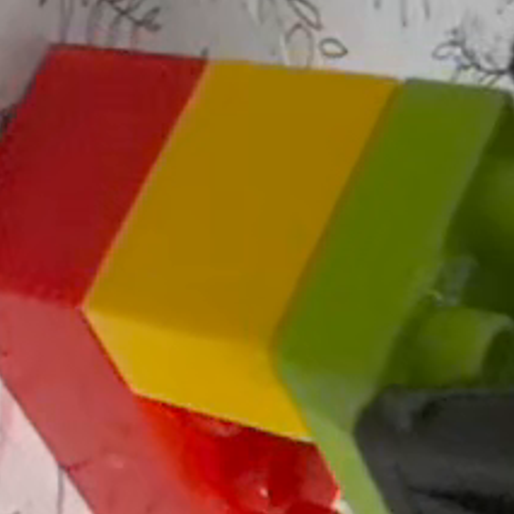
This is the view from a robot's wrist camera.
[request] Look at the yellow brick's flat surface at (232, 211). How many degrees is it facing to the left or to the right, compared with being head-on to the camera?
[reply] to the left by 19°
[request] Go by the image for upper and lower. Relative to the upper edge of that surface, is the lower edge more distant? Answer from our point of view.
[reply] nope
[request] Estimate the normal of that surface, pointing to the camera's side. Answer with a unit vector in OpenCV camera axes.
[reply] [-0.26, -0.52, -0.81]
